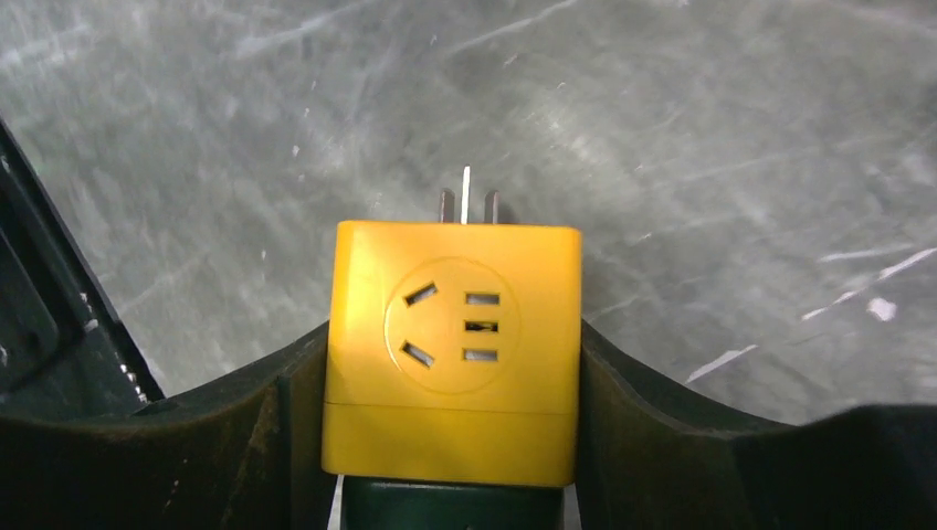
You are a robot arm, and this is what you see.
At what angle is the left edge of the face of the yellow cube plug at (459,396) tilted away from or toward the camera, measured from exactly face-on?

away from the camera by 5°

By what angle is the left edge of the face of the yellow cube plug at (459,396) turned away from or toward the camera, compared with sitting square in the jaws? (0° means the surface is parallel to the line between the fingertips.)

away from the camera by 3°

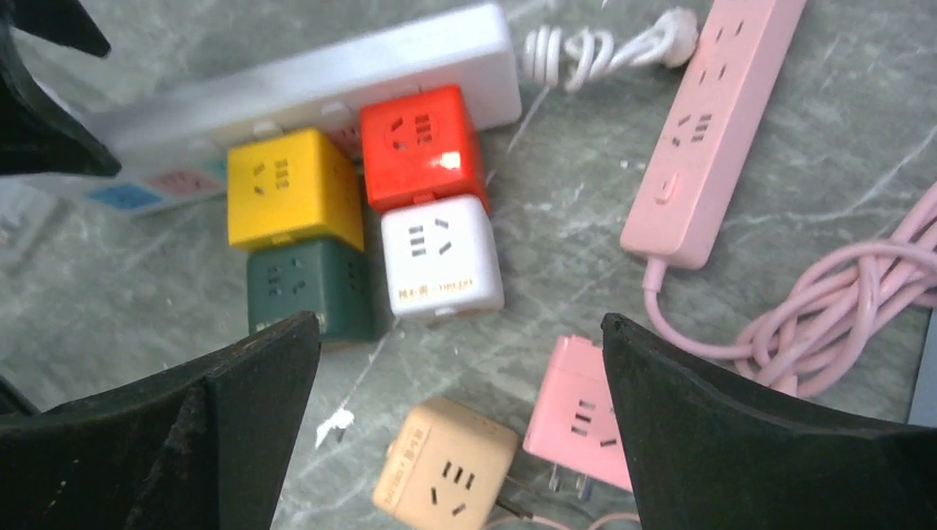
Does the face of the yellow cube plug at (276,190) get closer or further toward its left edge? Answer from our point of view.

further

